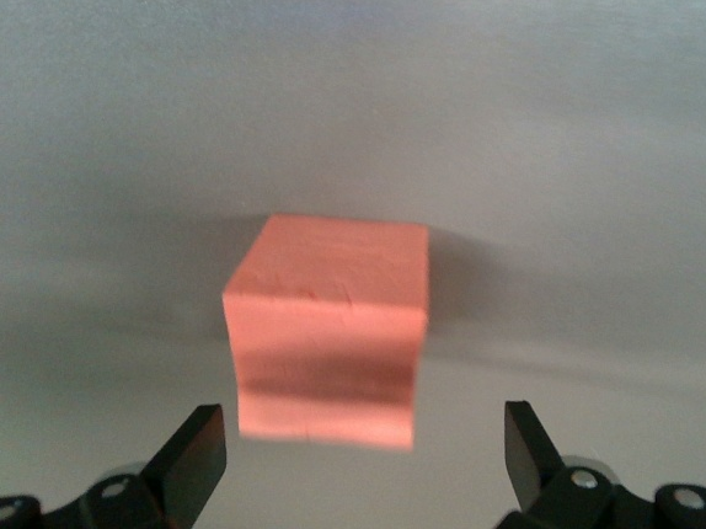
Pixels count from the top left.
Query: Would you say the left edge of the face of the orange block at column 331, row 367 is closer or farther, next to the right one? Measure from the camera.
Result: Farther.
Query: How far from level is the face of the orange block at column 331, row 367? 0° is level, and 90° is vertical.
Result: 3 degrees.
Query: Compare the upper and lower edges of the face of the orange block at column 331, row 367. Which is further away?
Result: The lower edge.
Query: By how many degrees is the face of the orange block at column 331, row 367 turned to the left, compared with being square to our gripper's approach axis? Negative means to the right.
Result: 4
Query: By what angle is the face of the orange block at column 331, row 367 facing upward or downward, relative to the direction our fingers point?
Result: 17 degrees downward.
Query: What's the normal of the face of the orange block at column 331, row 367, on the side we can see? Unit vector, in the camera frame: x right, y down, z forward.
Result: (-0.14, 0.45, -0.88)
